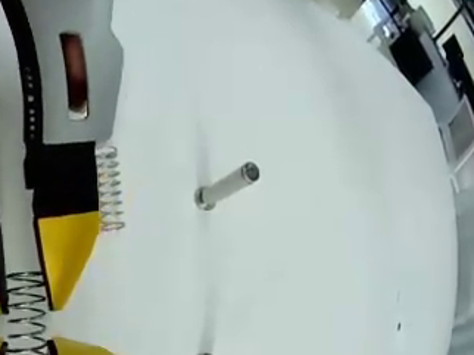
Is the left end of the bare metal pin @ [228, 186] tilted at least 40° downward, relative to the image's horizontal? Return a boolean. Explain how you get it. Ends: left [196, 203]; right [259, 168]
Result: False
